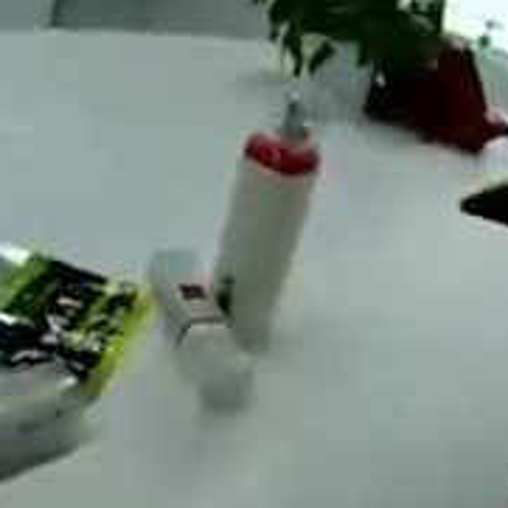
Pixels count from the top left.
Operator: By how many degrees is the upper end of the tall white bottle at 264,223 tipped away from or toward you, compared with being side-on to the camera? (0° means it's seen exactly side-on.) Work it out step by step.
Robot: Ends: upper 293,99; lower 233,347
Axis, lower to upper (right, down, forward): (0.21, -0.89, -0.40)
Result: 22° toward
